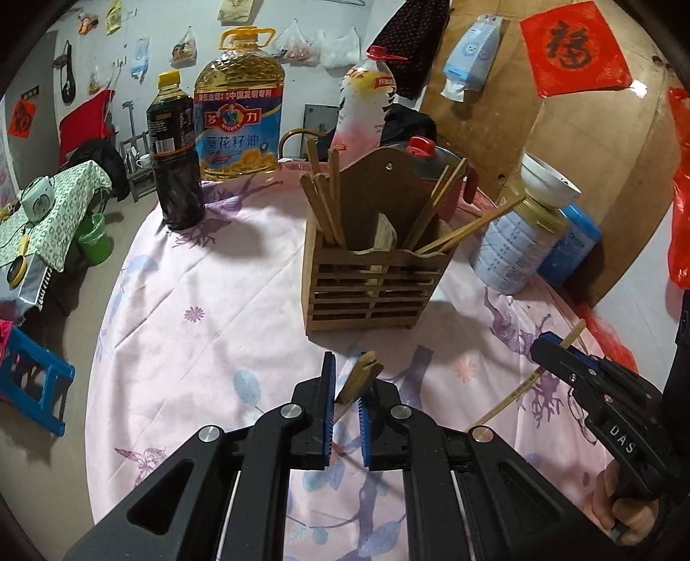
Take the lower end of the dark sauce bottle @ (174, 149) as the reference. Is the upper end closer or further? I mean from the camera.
closer

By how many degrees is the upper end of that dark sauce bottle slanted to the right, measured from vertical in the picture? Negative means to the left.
-5

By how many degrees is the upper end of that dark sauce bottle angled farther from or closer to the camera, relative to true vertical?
4° farther from the camera

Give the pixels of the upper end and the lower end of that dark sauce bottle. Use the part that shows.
(173, 70) and (186, 228)

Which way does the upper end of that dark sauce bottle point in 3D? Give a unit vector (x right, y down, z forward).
x=0.17, y=-0.71, z=-0.68

